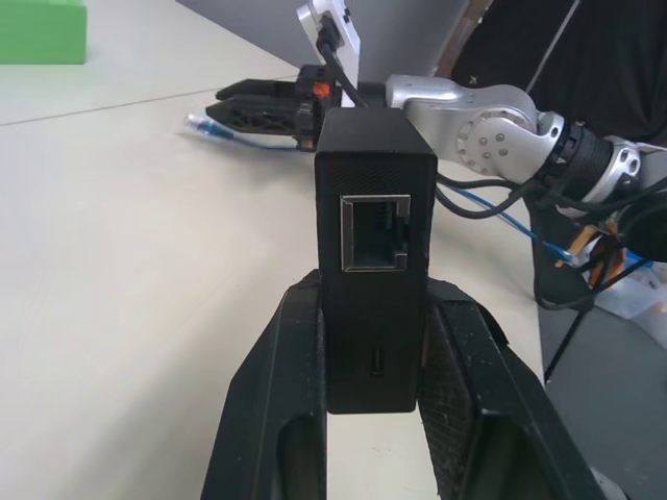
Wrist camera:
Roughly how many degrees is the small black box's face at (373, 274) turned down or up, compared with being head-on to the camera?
down by 14 degrees
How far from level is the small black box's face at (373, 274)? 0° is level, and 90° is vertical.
68 degrees
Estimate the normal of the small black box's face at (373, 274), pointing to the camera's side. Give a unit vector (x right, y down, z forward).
(-0.07, 0.19, -0.98)
